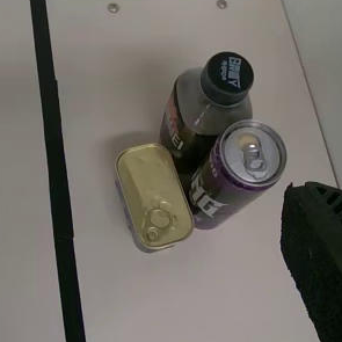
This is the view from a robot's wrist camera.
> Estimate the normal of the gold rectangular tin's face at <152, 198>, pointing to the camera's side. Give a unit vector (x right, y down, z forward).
[0.13, -0.30, -0.95]
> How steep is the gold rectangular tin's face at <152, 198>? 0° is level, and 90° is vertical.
4 deg
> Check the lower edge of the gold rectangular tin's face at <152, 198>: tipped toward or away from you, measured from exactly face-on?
Toward me
